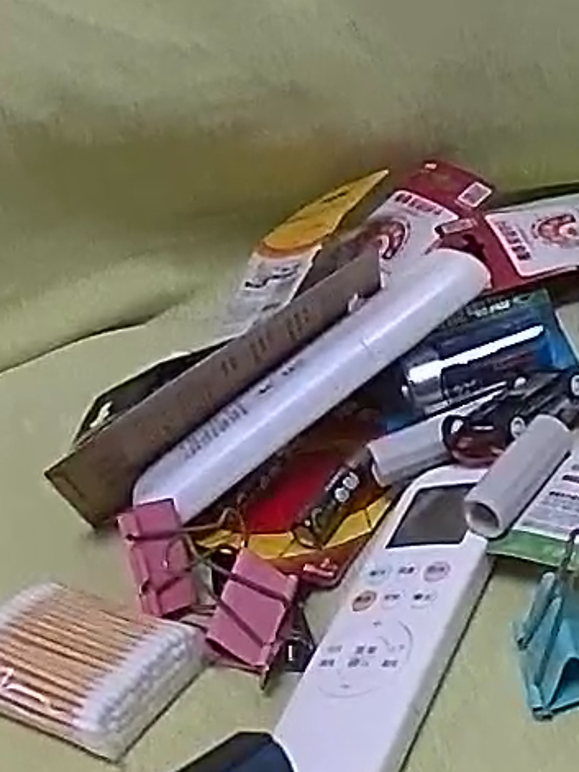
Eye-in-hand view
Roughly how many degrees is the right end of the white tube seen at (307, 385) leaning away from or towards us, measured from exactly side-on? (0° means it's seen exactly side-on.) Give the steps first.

Ends: right (476, 255); left (143, 519)
Axis, left to right (right, down, forward): (0.79, -0.61, 0.10)
Result: 6° away from us

